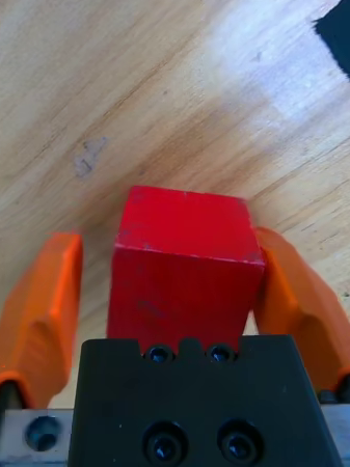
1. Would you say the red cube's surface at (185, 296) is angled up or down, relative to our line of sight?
down
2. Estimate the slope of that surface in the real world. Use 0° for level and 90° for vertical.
3 deg
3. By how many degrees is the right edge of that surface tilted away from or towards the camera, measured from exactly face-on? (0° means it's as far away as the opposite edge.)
away by 3 deg
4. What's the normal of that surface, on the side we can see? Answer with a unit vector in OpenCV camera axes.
(0.03, 0.52, -0.86)
